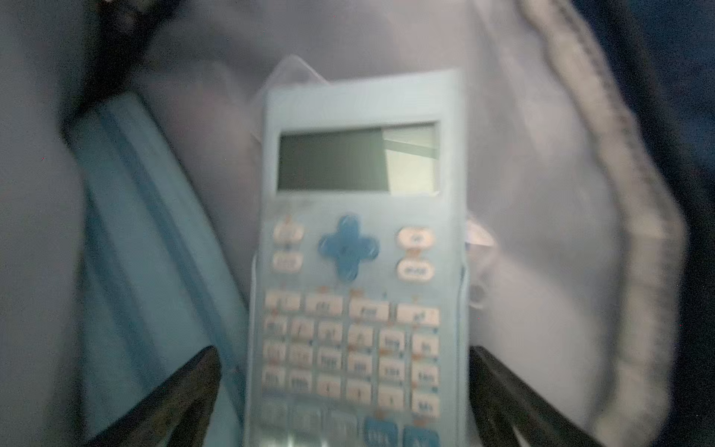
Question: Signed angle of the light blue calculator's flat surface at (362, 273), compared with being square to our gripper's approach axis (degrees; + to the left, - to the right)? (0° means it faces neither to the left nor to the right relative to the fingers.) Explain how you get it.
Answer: Normal (right, down, forward): (-0.21, -0.05, -0.98)
Fingers: (-0.05, -0.47, 0.88)
Result: 18

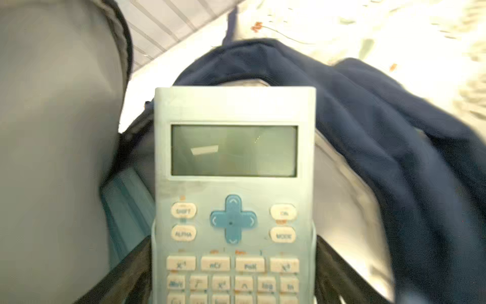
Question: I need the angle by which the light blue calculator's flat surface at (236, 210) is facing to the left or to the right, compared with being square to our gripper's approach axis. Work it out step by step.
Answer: Normal (right, down, forward): (0.03, 0.05, -1.00)
Fingers: (-0.05, -0.47, 0.88)
Result: 2 degrees left

